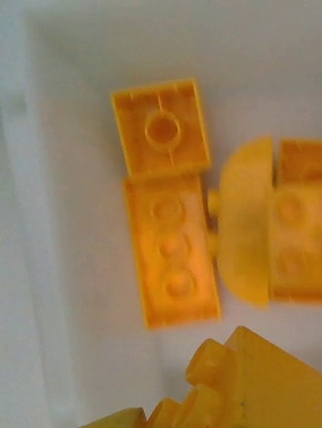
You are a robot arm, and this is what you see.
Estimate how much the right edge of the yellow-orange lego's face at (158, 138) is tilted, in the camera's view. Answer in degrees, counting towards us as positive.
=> 11
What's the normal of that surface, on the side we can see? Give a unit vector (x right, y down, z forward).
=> x=-0.19, y=0.10, z=-0.98
